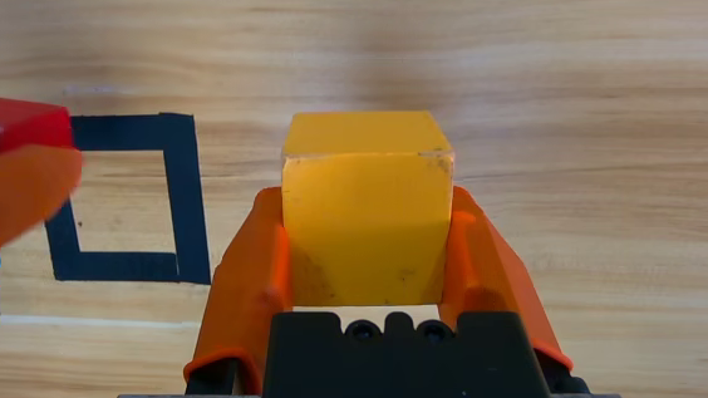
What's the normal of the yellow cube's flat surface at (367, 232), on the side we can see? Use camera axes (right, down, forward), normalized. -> x=0.01, y=0.39, z=-0.92
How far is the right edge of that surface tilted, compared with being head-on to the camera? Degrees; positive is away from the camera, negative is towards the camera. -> 2
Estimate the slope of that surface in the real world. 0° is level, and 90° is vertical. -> 7 degrees.
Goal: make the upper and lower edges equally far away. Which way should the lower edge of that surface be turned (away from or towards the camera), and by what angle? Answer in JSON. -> {"turn": "towards", "degrees": 27}
